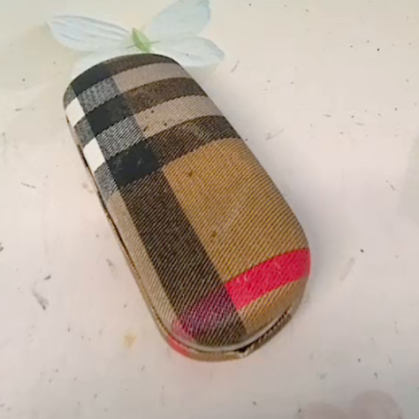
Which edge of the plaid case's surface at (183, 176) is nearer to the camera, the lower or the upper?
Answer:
Lower.
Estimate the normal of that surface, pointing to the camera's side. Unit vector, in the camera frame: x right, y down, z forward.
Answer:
(-0.19, -0.60, -0.78)
